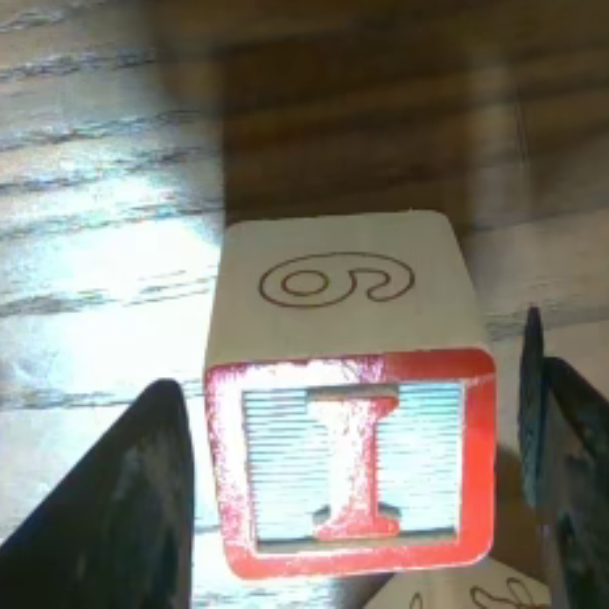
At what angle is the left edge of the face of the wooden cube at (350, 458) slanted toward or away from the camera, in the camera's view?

3° toward

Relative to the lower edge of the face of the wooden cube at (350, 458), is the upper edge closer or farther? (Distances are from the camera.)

Closer

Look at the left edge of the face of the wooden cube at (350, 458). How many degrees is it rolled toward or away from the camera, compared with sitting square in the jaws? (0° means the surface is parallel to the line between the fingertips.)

2° toward

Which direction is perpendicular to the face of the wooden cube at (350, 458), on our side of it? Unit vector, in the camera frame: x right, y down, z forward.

[0.00, 0.49, -0.87]

